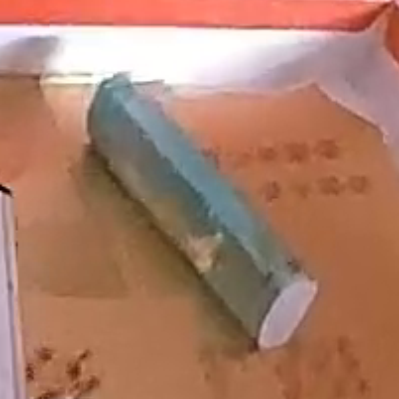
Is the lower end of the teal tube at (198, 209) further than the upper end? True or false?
false
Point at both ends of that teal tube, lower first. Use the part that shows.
(299, 331) and (94, 89)
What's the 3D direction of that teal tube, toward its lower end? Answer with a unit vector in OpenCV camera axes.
x=0.57, y=0.66, z=-0.50
